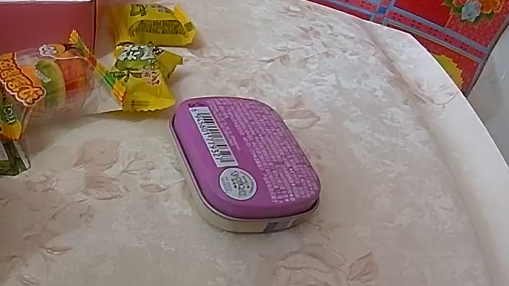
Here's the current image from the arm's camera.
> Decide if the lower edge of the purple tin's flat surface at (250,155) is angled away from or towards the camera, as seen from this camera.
towards
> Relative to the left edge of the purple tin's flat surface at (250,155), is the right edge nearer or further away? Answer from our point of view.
further away
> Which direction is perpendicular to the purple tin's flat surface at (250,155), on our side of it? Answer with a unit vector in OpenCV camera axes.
x=0.32, y=-0.72, z=-0.62
